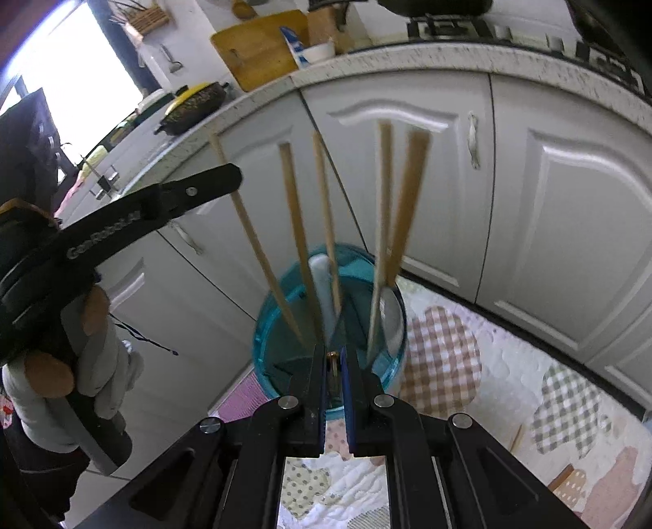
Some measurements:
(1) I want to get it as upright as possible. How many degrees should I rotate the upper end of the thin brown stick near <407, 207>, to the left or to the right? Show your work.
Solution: Ends: upper <422, 129>; lower <387, 285>
Axis, lower to upper (right, down, forward): x=-0.07, y=-0.59, z=-0.81
Up: x=-0.36, y=-0.62, z=-0.70
Result: Turn it left by 18°
